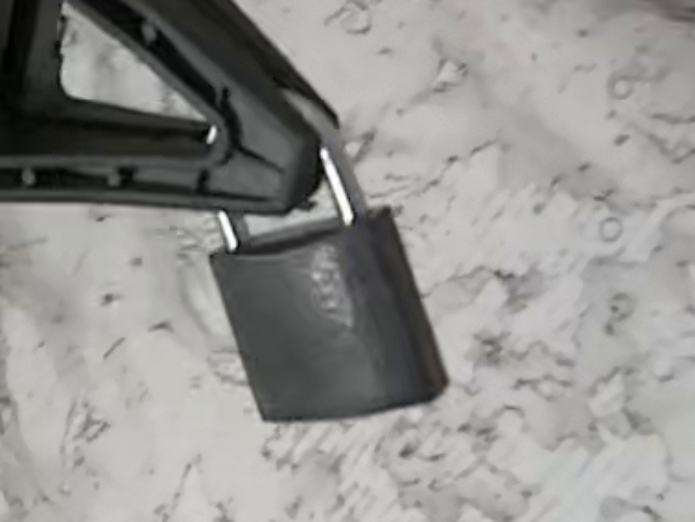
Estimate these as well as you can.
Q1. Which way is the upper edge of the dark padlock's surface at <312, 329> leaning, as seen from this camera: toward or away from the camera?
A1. toward

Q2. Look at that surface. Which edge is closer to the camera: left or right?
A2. right

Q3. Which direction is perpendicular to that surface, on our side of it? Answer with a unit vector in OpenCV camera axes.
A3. [-0.47, 0.29, -0.83]

